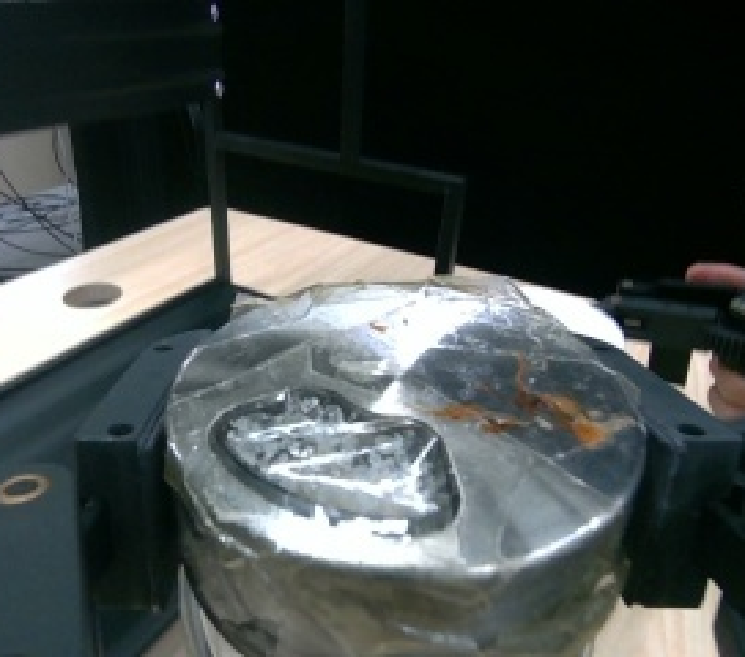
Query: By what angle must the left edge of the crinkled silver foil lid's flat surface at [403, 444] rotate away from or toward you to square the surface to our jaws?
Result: 0°
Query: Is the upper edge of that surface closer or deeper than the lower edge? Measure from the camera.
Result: deeper
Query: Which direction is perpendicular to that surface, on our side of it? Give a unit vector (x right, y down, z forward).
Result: x=0.05, y=-0.83, z=-0.56
